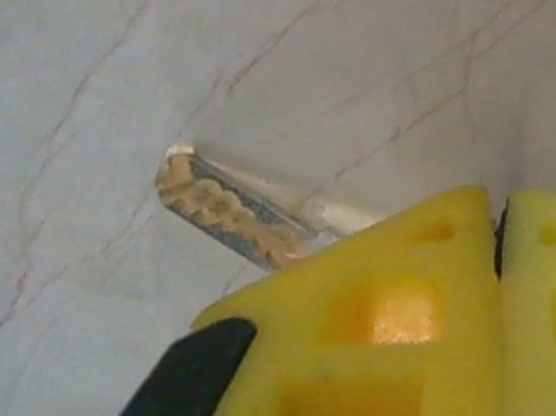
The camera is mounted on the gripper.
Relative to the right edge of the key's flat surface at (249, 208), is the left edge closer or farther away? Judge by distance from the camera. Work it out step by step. Normal (right, down, forward): x=-0.37, y=0.52, z=-0.77
Result: Farther away
